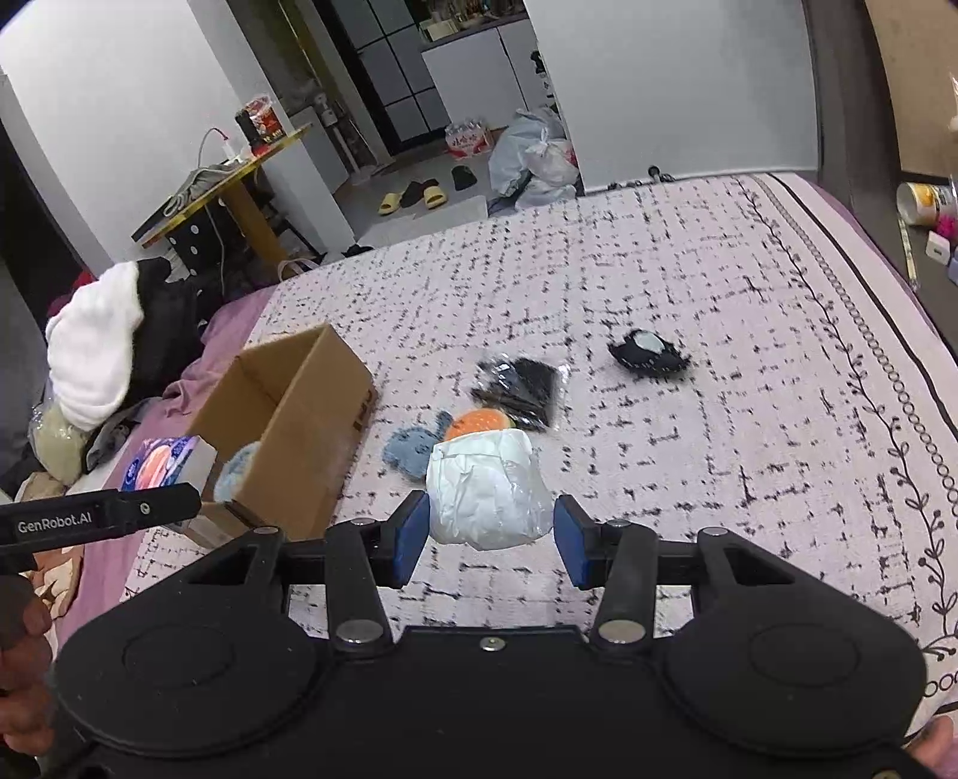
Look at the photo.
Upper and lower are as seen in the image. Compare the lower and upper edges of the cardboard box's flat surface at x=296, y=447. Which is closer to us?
the lower edge
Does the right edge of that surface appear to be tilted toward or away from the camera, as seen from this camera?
away
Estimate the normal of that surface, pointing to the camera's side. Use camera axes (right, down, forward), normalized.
(0.89, -0.20, -0.41)
